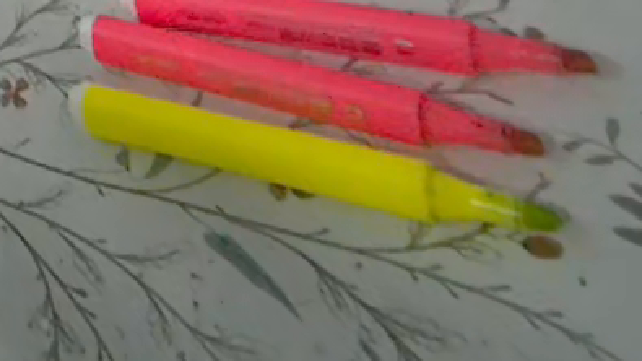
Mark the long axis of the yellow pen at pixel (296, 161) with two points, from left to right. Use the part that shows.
(79, 108) and (561, 227)

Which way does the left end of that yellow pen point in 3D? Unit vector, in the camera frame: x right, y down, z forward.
[-0.96, -0.12, 0.24]

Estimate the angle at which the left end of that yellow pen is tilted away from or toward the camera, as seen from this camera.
15° away.

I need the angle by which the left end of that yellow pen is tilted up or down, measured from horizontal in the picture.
14° up.

